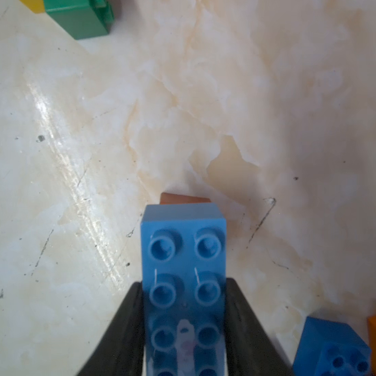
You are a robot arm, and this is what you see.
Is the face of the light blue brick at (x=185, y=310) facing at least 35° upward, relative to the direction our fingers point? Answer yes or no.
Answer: No
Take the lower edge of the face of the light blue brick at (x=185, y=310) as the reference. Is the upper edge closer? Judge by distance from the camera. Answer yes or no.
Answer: Yes
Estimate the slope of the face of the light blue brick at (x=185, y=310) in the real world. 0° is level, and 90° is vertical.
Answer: 2°
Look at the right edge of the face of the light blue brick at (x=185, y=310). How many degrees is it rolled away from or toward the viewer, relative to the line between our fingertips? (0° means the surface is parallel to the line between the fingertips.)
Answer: Away by 4°
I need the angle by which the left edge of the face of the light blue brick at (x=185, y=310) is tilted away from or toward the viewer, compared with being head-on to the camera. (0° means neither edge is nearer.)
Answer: Toward by 4°
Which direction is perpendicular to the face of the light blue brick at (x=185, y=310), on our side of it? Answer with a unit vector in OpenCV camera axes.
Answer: x=0.06, y=0.18, z=-0.98
